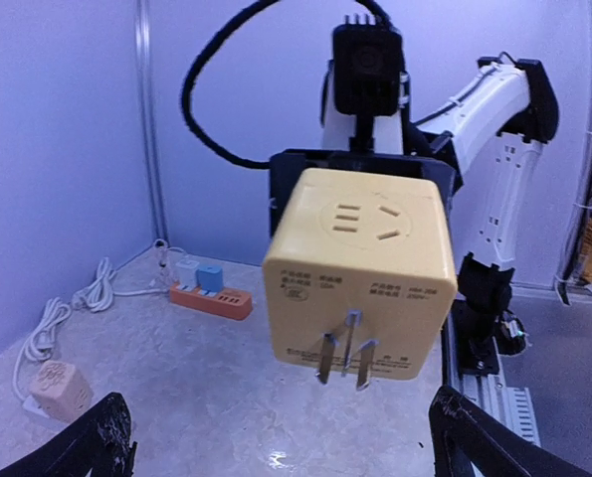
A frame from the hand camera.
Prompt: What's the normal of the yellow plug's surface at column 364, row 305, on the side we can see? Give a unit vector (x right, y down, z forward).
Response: [-0.22, 0.49, -0.85]

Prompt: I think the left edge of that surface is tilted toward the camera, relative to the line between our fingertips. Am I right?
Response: no

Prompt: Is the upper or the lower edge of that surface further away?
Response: lower

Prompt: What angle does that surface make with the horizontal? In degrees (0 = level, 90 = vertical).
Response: 84 degrees

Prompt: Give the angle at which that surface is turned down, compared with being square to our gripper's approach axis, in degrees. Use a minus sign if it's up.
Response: 4

